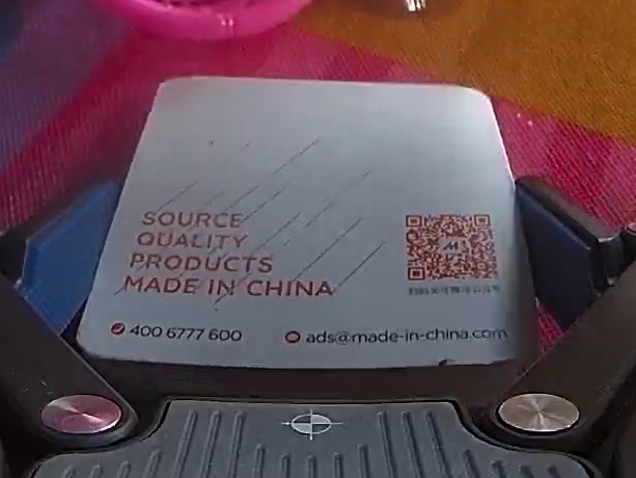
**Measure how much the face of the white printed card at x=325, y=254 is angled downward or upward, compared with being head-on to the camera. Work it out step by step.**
Normal (right, down, forward): (0.00, -0.58, -0.81)
Result: Up by 35 deg

